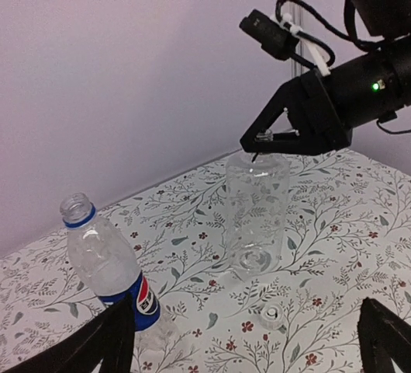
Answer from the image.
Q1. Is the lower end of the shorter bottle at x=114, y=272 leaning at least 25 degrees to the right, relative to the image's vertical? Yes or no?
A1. Yes.

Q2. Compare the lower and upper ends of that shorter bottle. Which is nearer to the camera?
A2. Upper.

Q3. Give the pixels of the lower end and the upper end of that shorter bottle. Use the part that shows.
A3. x=171, y=340 and x=66, y=197

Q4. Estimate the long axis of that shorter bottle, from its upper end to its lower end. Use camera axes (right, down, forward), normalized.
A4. x=0.27, y=0.83, z=0.48

